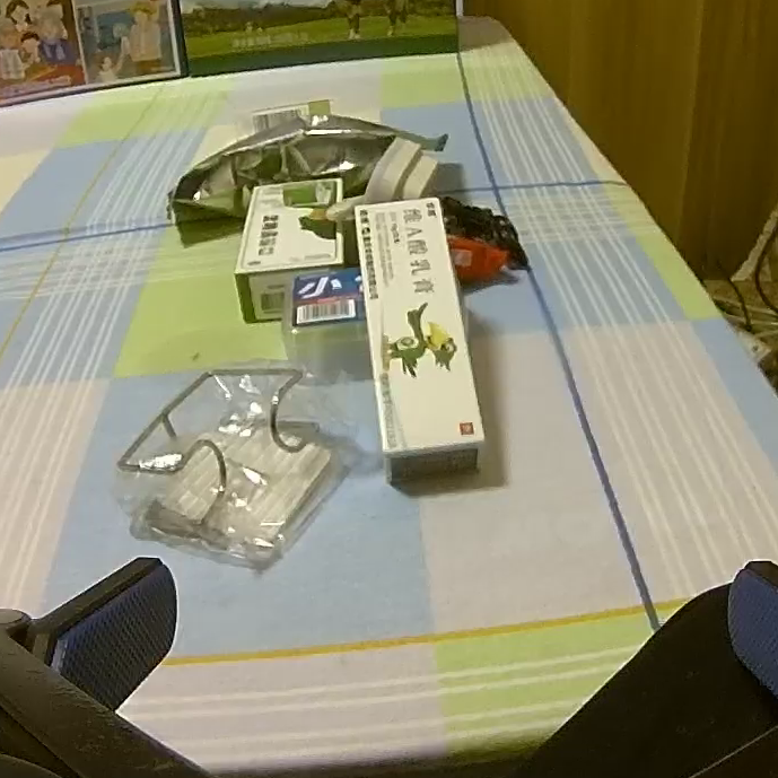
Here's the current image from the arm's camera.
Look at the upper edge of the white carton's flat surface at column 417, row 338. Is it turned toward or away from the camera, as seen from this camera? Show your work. Normal (right, down, forward): [-0.06, -0.49, -0.87]
Result: Away from the camera
